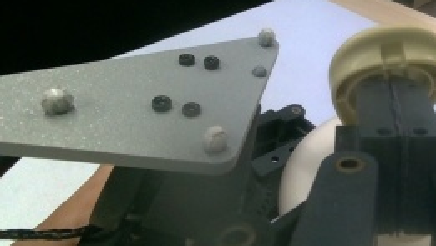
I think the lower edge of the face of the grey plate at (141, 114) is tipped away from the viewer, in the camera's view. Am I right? no
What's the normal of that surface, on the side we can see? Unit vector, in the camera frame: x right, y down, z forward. (0.05, -0.75, -0.66)
